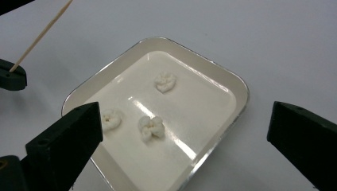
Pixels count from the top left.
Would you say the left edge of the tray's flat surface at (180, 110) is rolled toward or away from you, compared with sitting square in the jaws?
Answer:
away from me
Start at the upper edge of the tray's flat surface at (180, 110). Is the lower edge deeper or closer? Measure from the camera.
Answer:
closer
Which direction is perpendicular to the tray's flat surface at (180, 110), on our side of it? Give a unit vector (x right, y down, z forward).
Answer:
x=-0.14, y=-0.56, z=-0.82
